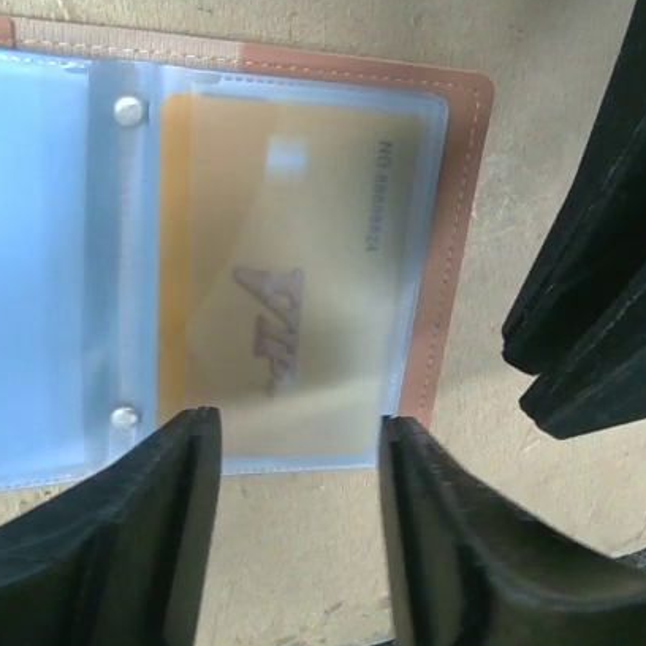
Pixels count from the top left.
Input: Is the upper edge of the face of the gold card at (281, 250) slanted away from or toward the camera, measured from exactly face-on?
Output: Toward the camera.
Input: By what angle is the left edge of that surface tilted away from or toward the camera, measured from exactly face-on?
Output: 12 degrees toward the camera.
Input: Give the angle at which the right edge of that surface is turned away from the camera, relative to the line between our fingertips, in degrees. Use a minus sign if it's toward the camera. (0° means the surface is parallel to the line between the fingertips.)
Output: 15
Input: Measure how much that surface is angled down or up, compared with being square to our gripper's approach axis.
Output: 25 degrees up.
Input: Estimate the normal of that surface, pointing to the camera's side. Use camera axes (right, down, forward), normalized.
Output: x=0.25, y=0.40, z=-0.88
